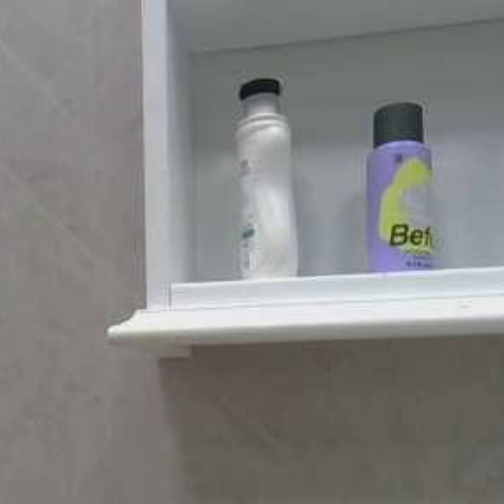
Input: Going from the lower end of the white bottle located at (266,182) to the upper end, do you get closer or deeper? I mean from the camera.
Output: Deeper
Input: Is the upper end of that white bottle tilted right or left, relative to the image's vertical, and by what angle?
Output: 2 degrees left
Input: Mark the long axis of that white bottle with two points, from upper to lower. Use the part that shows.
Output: (262,79) and (269,278)
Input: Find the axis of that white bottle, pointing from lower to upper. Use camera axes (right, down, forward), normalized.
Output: x=-0.05, y=-0.96, z=0.26
